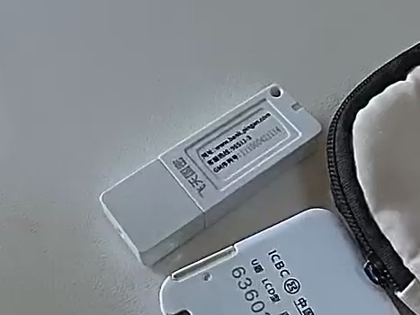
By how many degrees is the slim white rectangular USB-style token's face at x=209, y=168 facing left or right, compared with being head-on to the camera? left by 1 degree
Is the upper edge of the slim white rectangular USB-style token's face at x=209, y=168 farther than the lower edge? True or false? true
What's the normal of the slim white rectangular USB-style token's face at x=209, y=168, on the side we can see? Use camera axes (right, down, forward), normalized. [-0.01, -0.50, -0.87]
